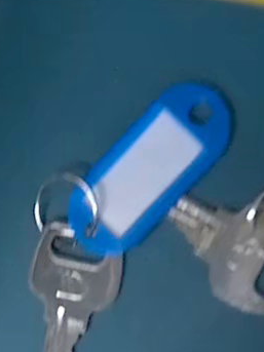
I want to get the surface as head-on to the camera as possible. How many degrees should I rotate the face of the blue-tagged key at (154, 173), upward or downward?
turn it 9 deg downward
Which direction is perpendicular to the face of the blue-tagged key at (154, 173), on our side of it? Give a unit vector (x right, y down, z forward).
x=-0.16, y=-0.15, z=-0.98
